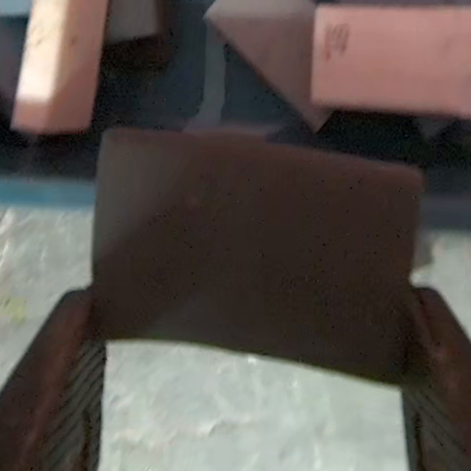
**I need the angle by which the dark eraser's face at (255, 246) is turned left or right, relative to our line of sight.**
8 degrees left

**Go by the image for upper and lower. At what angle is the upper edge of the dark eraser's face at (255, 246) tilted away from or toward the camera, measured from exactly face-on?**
18 degrees toward

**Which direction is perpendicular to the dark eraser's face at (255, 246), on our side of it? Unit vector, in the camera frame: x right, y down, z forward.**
(-0.15, 0.29, -0.94)

